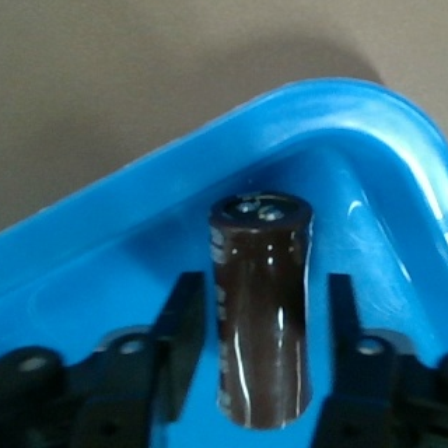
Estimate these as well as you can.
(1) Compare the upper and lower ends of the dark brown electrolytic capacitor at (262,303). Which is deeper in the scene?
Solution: lower
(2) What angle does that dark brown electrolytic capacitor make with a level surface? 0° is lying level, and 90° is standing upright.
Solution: 2 degrees
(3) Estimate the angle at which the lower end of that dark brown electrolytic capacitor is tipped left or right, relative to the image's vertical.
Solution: right by 1 degree
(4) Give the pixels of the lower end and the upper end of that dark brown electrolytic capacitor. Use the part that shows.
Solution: (264,428) and (260,193)
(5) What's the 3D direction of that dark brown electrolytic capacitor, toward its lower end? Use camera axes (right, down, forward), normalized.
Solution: x=0.04, y=0.93, z=0.36
